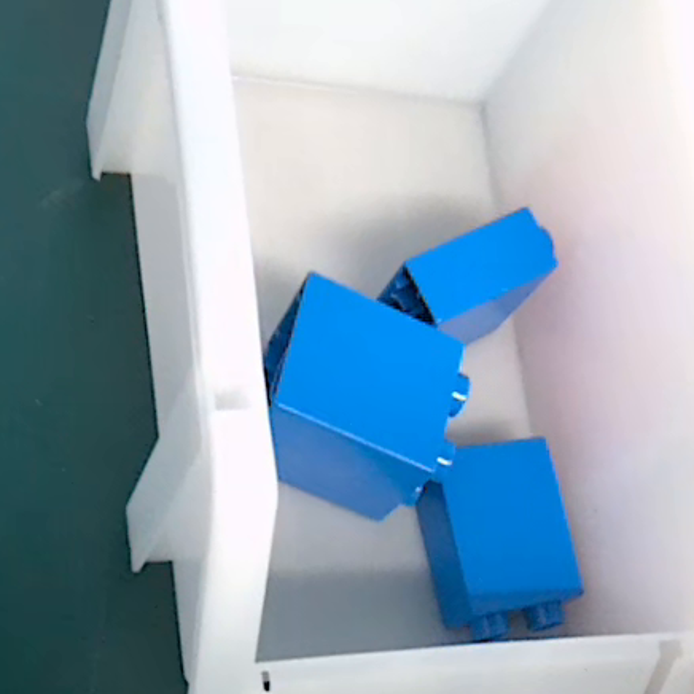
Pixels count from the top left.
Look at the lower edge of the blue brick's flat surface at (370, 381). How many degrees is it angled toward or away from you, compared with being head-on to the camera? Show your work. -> Normal (right, down, forward): [0.33, -0.38, -0.87]
Result: 22 deg toward
